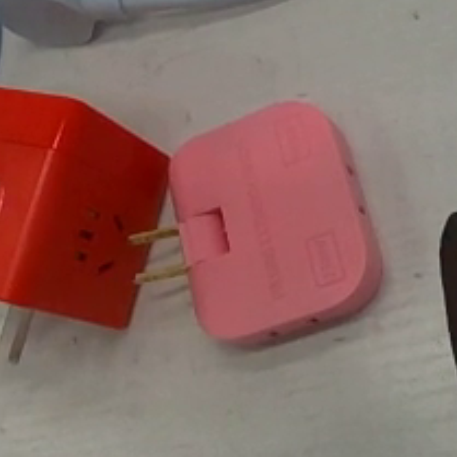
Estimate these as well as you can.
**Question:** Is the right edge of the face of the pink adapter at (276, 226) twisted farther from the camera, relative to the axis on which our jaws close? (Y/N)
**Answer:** N

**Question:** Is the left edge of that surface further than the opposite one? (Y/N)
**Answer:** Y

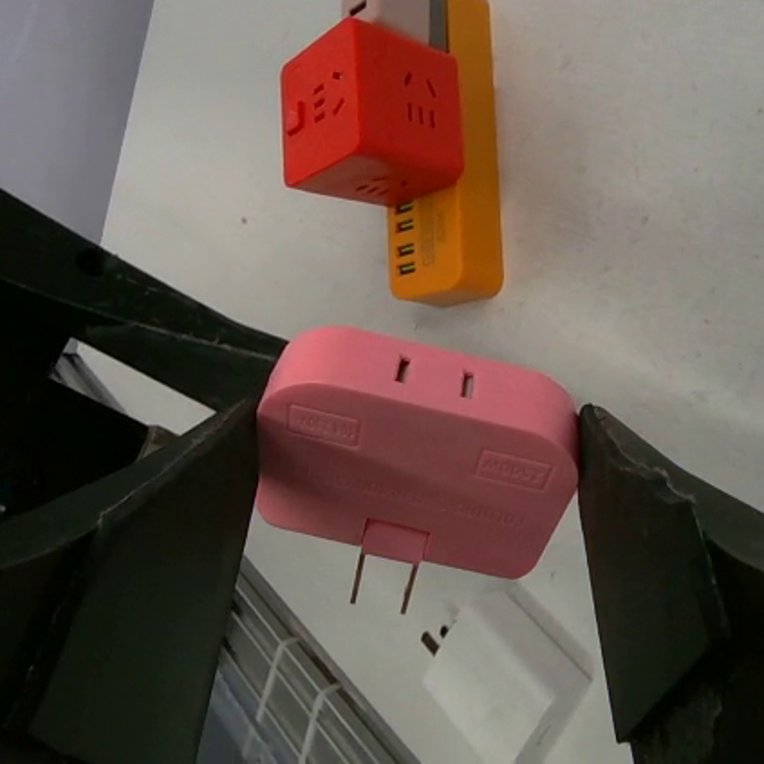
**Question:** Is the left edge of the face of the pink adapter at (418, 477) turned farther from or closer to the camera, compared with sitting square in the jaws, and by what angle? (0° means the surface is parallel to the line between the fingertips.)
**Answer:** Farther from the camera by 5°

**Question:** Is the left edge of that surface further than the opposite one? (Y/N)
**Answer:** Y

